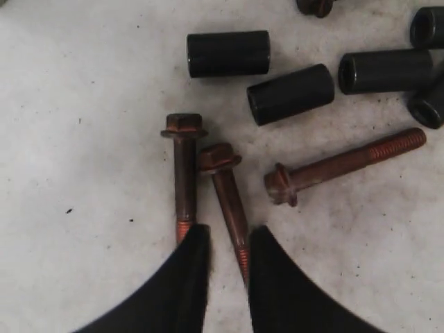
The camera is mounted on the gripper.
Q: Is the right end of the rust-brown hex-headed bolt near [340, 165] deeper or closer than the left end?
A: deeper
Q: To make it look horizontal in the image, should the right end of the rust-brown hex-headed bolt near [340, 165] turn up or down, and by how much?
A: turn it down by 20 deg
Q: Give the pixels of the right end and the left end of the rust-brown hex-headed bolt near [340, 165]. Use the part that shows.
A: [425, 134] and [267, 192]
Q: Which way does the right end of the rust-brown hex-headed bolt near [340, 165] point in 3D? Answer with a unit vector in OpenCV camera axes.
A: x=0.94, y=-0.34, z=0.09
